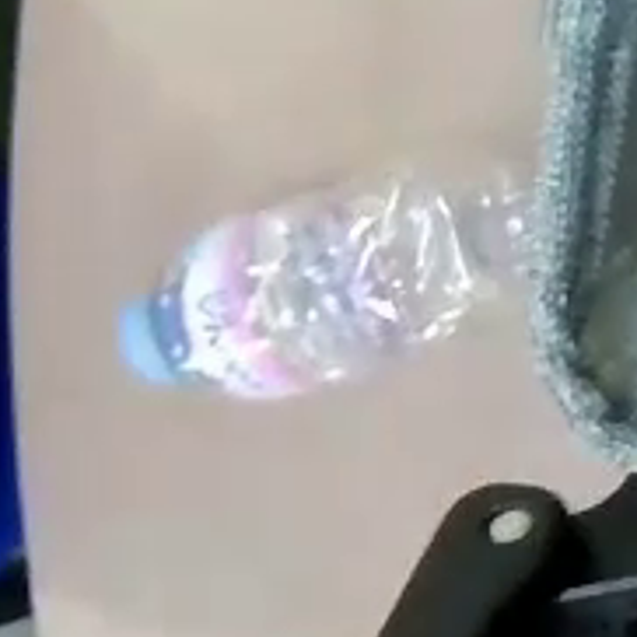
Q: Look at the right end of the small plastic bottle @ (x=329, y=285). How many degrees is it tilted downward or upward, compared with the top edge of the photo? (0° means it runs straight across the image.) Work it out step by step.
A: Ends: right (x=533, y=204); left (x=126, y=363)
Result: upward by 21 deg
